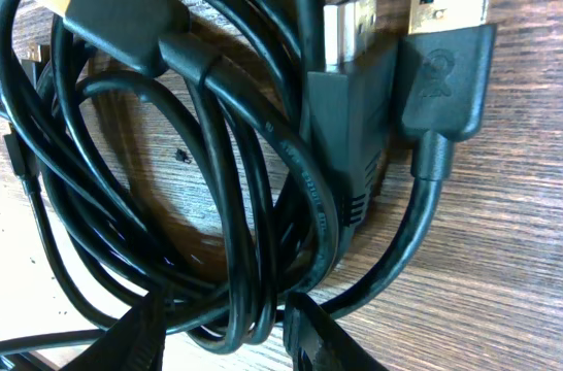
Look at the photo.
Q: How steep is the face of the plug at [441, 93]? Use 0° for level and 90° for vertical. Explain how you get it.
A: Normal (right, down, forward): (-0.44, 0.35, -0.83)
Up: (-0.40, 0.45, -0.80)
Result: 7 degrees
